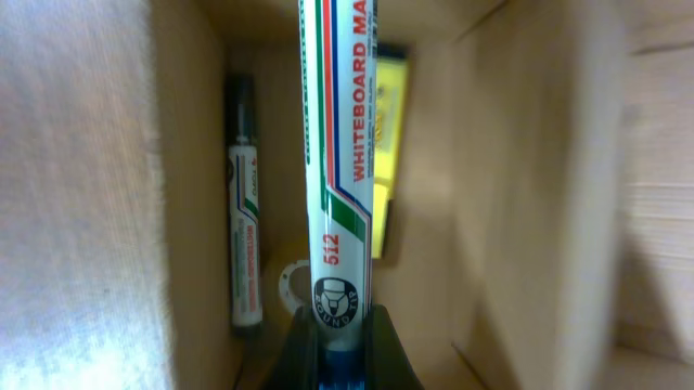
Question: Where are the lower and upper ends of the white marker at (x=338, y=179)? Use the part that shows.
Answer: (x=339, y=351) and (x=337, y=0)

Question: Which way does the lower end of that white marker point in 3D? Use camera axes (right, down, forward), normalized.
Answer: (0.00, 0.96, 0.27)

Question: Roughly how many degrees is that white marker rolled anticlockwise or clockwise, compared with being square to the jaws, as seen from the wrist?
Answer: 0 degrees.

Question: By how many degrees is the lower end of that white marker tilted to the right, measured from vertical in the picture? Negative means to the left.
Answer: 0

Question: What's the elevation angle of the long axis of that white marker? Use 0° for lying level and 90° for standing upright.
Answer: 9 degrees.

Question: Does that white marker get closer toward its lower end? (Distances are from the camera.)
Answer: No.

